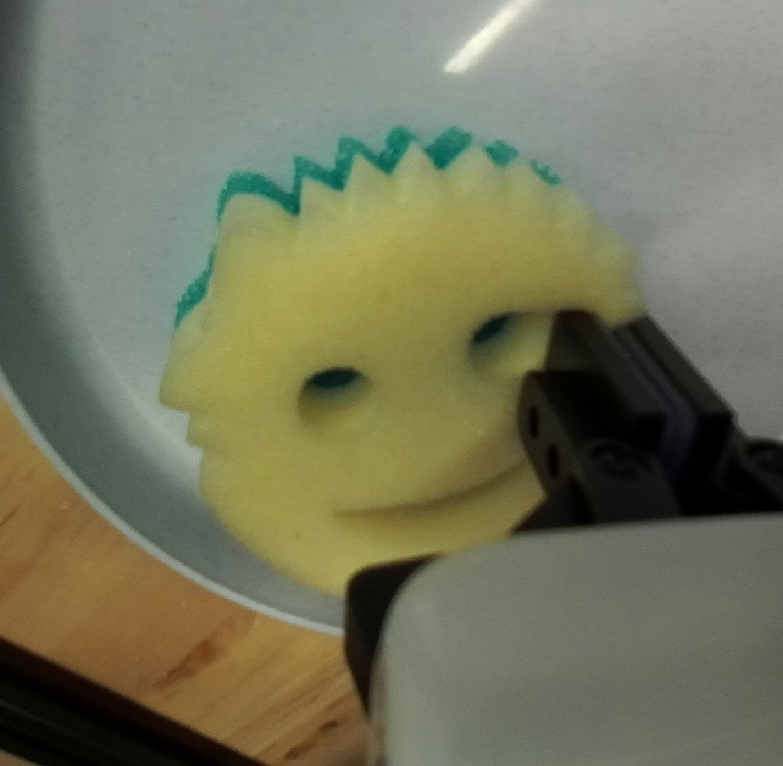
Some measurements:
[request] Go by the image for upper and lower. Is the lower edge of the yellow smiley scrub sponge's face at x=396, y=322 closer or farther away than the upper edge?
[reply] Farther away
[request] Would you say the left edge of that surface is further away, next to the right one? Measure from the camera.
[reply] No
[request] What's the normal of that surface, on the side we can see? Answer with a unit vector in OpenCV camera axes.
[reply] x=0.18, y=0.57, z=-0.80
